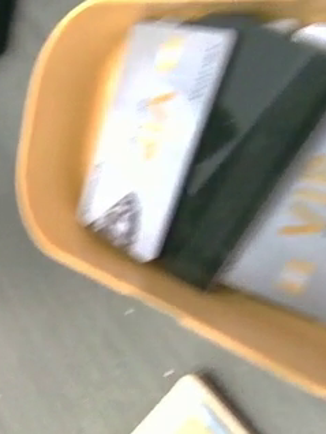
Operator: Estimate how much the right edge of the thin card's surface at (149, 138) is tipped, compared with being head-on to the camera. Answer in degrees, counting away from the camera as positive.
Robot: -42
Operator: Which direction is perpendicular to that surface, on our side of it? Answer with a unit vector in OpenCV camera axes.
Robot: (-0.65, 0.00, -0.76)
